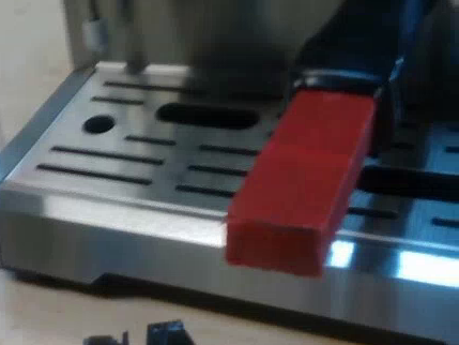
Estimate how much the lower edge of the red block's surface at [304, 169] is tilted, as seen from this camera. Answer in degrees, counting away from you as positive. -51
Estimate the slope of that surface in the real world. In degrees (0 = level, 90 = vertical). 1°
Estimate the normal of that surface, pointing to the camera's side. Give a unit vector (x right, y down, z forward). (-0.10, -0.77, -0.63)
